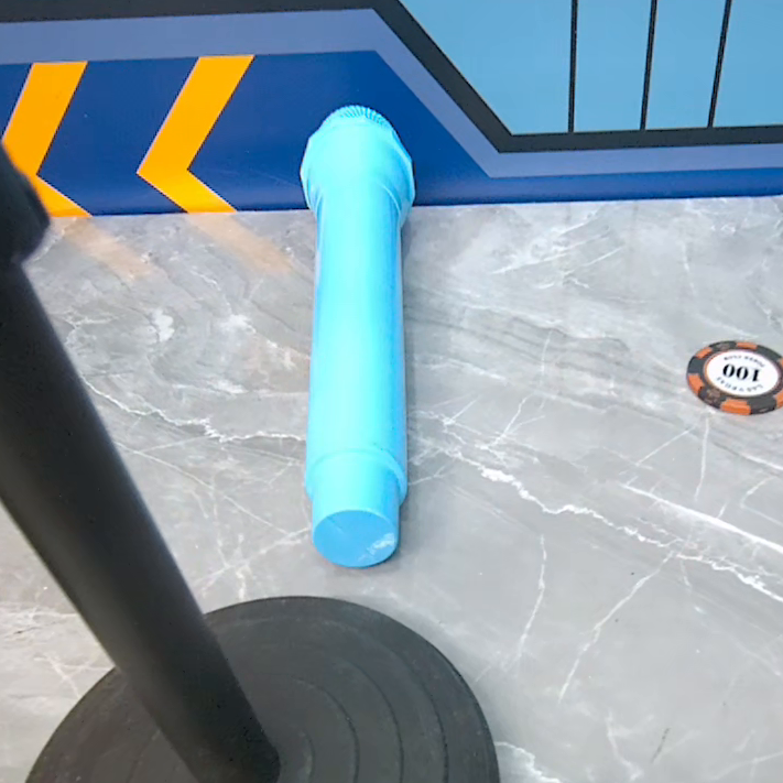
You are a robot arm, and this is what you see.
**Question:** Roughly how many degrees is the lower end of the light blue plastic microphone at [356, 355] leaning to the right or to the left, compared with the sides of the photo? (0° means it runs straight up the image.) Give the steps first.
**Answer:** Ends: lower [358, 567]; upper [353, 105]
Result: to the right by 1 degree

